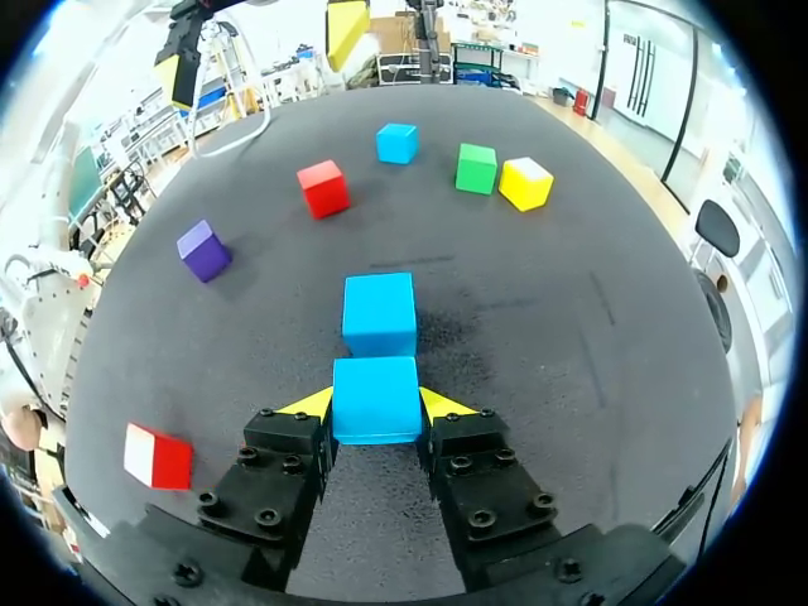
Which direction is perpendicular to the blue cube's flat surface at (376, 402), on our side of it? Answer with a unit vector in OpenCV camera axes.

[0.03, -0.59, -0.81]

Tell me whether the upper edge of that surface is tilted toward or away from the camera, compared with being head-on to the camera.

away from the camera

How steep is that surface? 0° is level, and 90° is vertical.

6°

